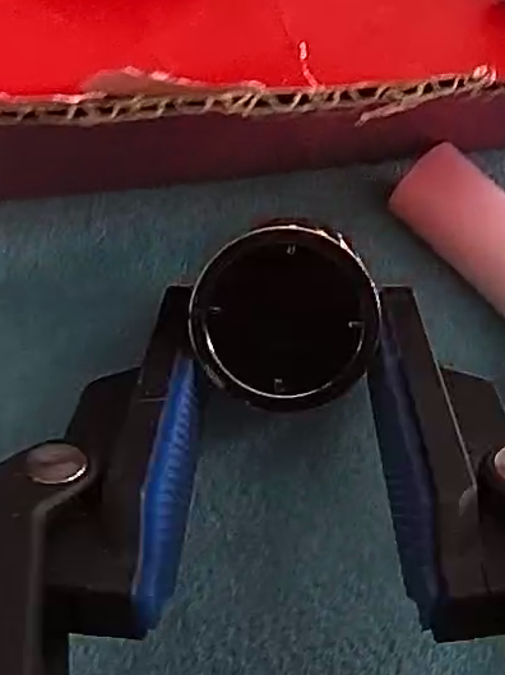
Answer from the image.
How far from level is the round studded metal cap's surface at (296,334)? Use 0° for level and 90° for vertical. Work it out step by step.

Normal (right, down, forward): [0.06, -0.02, -1.00]
Up: [0.14, -0.37, -0.92]
Result: 21 degrees

